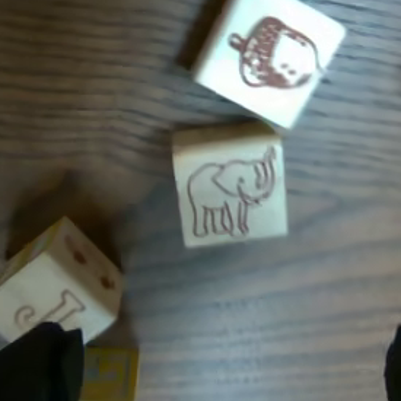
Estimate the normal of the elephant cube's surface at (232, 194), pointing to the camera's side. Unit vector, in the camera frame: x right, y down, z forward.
x=0.04, y=0.38, z=-0.93
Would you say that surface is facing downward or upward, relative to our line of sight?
Down
